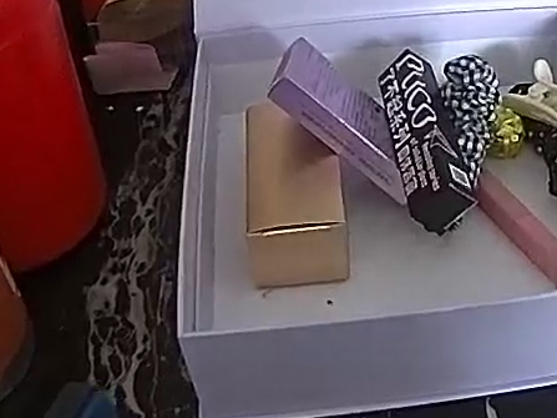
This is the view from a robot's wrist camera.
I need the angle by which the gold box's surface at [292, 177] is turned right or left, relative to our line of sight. 7° left
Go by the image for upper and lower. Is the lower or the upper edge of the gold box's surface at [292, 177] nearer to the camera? the lower edge
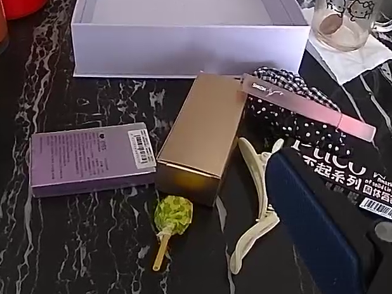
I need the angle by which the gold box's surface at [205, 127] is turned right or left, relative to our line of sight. 9° right
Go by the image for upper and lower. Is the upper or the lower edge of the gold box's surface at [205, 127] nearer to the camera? the lower edge
